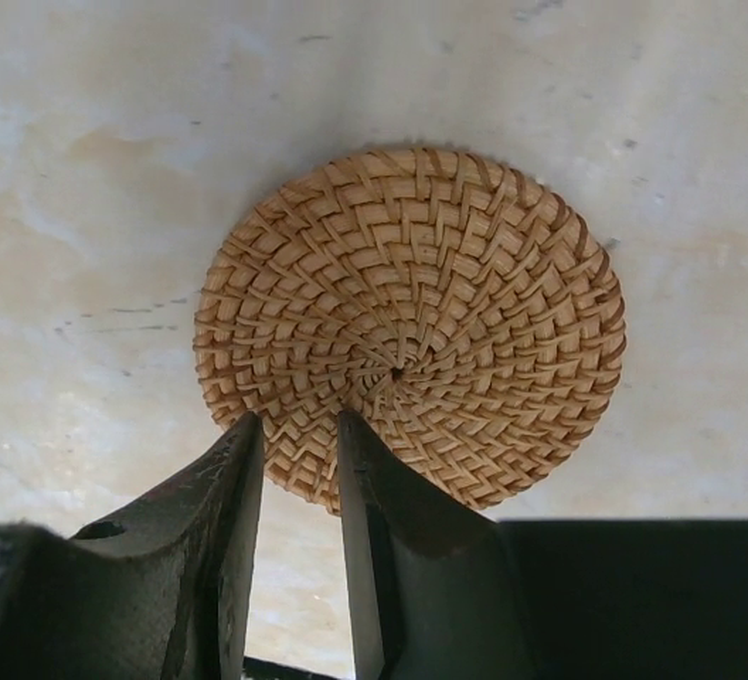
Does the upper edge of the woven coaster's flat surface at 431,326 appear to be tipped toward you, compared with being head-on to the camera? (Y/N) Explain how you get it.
Normal (right, down, forward): x=-0.02, y=0.42, z=-0.91
Result: Y
